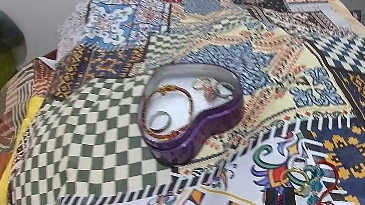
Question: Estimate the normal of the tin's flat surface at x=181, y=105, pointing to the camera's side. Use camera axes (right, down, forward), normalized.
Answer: x=-0.32, y=-0.65, z=-0.69

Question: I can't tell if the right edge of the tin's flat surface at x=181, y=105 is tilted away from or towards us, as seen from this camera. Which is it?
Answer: towards

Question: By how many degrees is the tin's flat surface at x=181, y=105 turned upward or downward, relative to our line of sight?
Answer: up by 42 degrees

